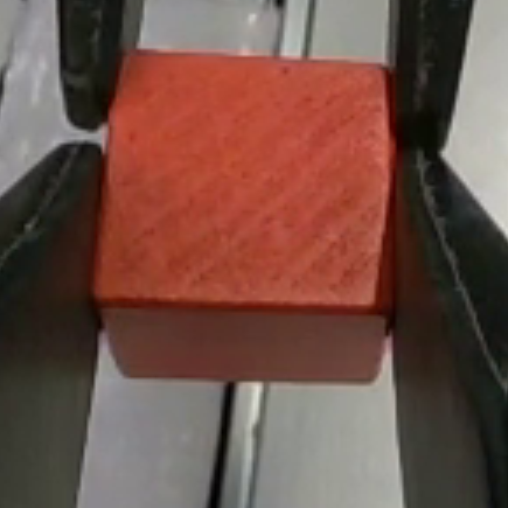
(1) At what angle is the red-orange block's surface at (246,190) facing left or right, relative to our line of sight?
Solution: 0 deg.
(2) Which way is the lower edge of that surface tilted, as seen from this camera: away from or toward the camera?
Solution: Toward the camera.
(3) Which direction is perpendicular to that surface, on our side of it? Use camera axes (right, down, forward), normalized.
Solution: (0.00, -0.36, -0.93)
